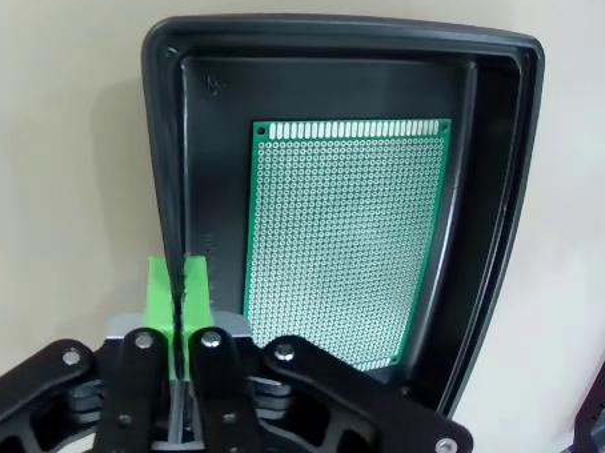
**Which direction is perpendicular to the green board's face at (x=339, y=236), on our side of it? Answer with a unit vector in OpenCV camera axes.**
x=0.30, y=0.44, z=-0.85

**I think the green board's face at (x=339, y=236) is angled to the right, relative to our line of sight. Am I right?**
yes

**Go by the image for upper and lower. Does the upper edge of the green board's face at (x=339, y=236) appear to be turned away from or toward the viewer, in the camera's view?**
toward the viewer

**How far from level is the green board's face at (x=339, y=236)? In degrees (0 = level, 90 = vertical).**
1 degree

